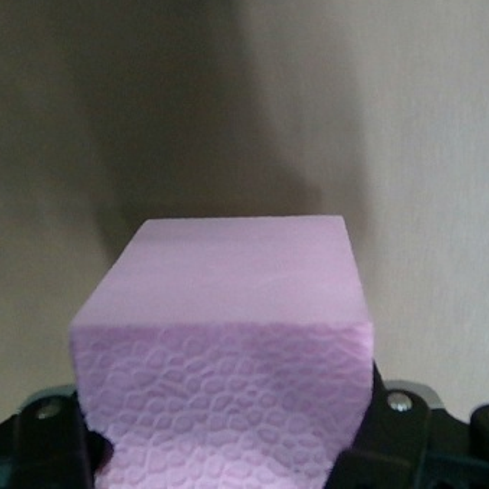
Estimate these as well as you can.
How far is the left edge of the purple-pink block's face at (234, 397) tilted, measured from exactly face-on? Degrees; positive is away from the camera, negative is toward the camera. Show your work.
Normal (right, down, forward): [-0.08, 0.32, -0.94]
Result: 6
